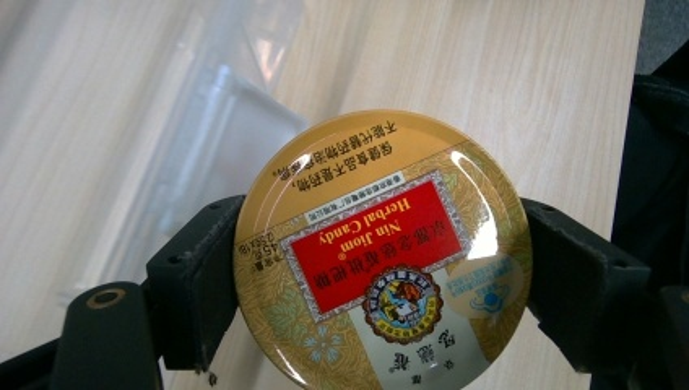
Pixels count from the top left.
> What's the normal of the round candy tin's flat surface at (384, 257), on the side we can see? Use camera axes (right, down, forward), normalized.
(0.03, -0.04, -1.00)
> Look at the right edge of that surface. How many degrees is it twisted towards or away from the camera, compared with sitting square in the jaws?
away by 2 degrees
